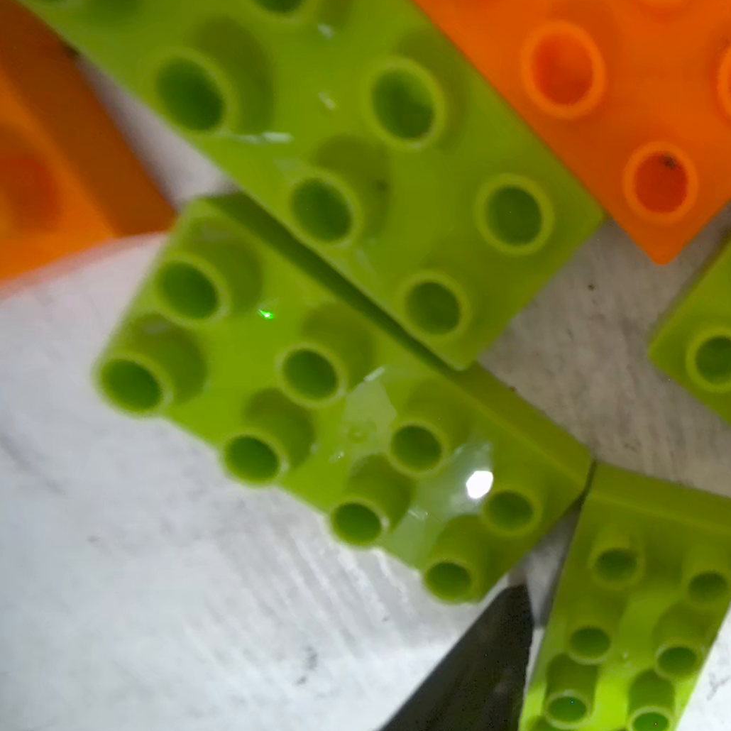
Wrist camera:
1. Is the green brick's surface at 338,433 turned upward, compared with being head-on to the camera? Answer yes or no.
no
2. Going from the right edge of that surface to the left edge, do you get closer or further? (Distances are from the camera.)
further
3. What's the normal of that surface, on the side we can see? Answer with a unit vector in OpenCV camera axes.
(-0.46, 0.32, -0.83)
